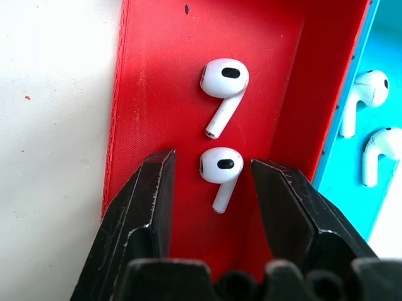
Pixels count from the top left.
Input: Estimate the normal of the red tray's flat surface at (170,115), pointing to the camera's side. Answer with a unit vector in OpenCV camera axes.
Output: x=0.19, y=0.25, z=-0.95
